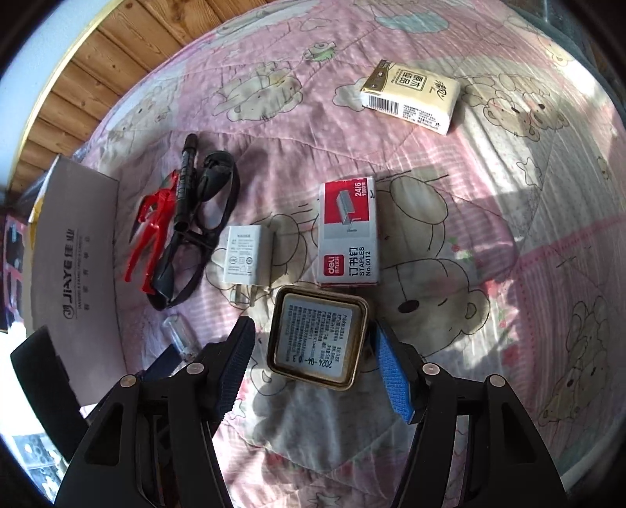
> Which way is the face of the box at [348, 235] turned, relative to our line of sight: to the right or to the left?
Left
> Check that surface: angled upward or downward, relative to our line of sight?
Up
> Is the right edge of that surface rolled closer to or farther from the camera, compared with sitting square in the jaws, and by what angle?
20 degrees closer
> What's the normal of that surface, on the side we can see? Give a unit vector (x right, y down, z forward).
[-0.33, -0.18, -0.93]
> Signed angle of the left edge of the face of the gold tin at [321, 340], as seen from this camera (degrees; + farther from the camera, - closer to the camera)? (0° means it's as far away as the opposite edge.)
14
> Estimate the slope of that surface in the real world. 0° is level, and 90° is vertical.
1 degree
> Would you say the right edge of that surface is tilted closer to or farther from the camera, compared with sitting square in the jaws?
Closer
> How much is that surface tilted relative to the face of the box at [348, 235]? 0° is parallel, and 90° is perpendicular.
3 degrees
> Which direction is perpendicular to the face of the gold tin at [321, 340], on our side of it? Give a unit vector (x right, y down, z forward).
[-0.28, -0.18, -0.94]
